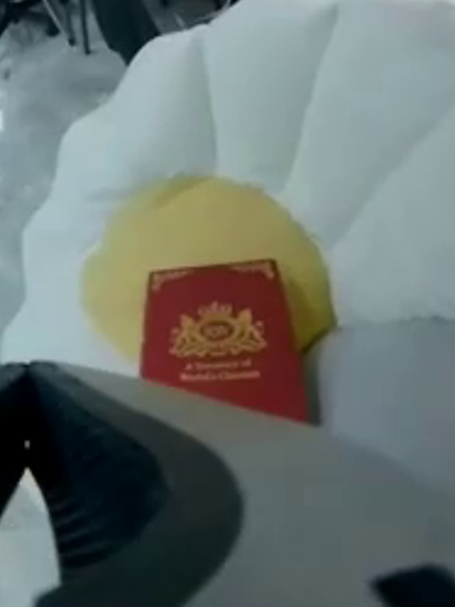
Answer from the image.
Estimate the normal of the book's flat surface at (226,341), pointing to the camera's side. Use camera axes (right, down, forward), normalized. (-0.08, -0.57, -0.82)
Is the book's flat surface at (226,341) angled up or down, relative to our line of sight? Up
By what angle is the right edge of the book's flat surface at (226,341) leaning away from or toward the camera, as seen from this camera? Toward by 5°
